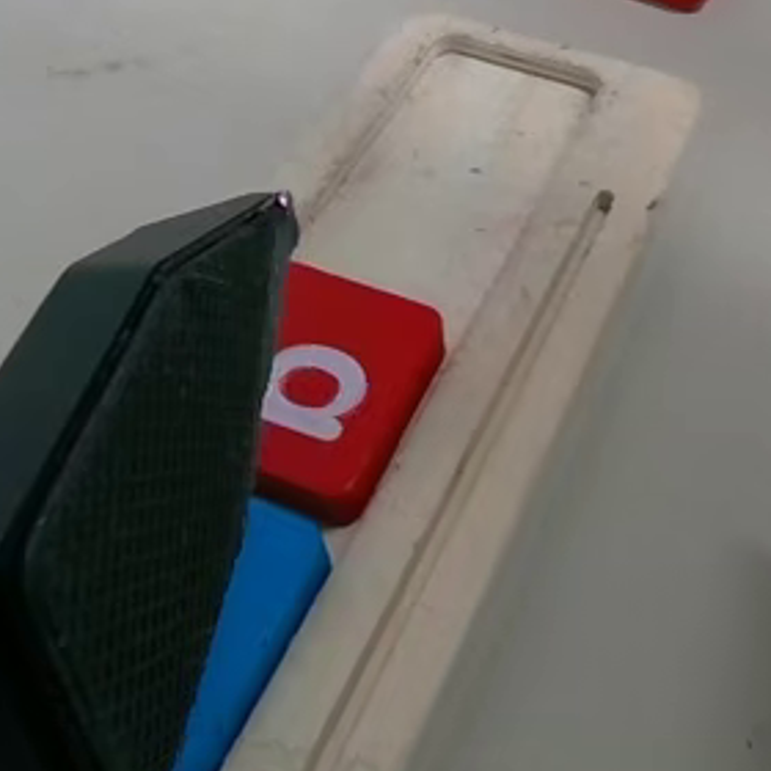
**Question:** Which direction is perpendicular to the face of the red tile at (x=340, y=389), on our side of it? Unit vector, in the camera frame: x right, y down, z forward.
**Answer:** x=-0.07, y=-0.54, z=-0.84

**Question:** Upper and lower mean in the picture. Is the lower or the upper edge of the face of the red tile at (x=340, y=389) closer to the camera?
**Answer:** Lower

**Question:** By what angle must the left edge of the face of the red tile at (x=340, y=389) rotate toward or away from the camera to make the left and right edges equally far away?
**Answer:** Turn it toward the camera by 7°

